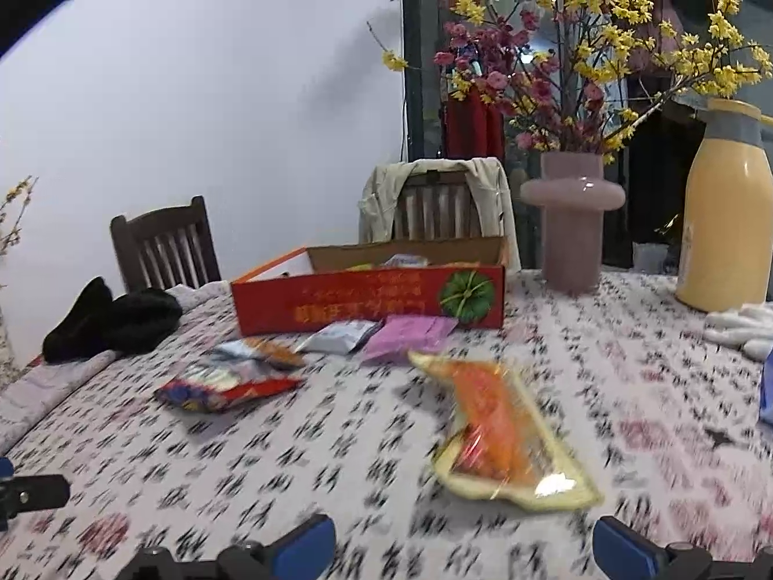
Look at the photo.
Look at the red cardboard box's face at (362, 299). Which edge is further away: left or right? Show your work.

Normal (right, down, forward): x=-0.25, y=0.30, z=-0.92
Result: The left edge.

